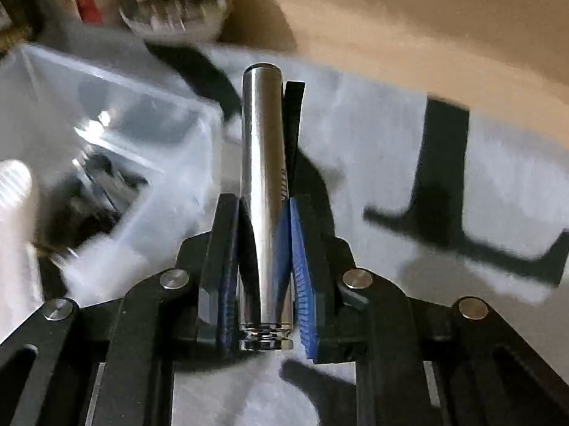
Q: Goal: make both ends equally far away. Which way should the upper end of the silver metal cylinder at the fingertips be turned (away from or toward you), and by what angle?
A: Turn it 17° toward me.
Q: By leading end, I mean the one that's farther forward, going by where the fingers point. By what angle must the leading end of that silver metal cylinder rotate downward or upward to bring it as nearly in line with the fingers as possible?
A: Turn it 47° down.
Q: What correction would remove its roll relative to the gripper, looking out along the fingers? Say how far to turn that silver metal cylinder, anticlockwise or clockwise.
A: 0°.
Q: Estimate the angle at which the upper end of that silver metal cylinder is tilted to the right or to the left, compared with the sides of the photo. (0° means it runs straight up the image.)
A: 0°.
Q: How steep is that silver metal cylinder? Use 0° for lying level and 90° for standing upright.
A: 17°.
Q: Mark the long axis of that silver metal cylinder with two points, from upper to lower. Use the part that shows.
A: (264, 63) and (265, 349)
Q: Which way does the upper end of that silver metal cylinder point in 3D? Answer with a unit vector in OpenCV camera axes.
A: x=-0.02, y=-0.97, z=0.24
